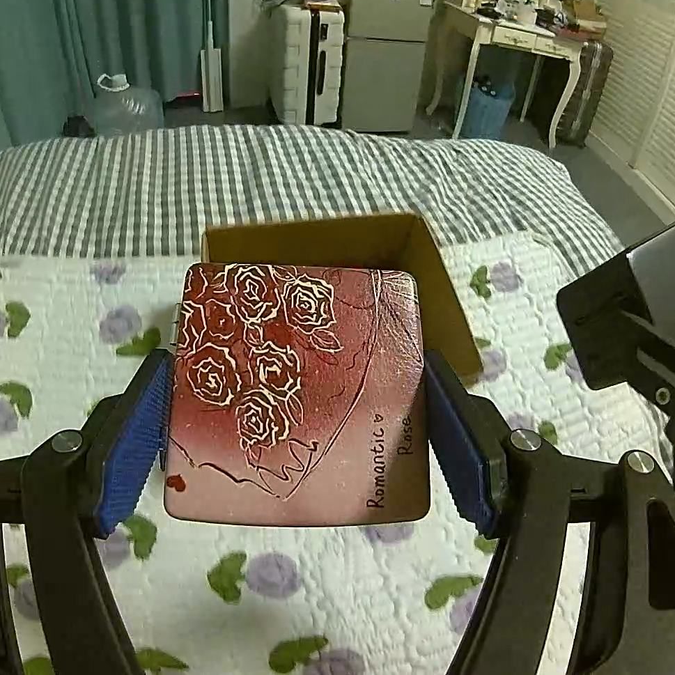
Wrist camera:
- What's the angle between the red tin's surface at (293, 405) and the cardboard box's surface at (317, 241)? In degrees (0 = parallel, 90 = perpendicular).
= 70°
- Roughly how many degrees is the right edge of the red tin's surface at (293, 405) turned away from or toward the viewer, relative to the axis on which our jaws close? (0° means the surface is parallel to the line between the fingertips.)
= away by 2°
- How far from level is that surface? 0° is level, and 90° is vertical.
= 17°
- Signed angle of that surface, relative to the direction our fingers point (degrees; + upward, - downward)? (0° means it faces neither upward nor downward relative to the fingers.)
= 41
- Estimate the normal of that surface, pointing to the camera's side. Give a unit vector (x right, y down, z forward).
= (0.14, -0.23, -0.96)
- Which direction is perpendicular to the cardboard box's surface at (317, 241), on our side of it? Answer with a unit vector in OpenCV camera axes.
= (0.25, 0.83, -0.50)
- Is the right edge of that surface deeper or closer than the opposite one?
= deeper
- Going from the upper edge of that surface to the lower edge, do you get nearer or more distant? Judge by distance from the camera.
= more distant
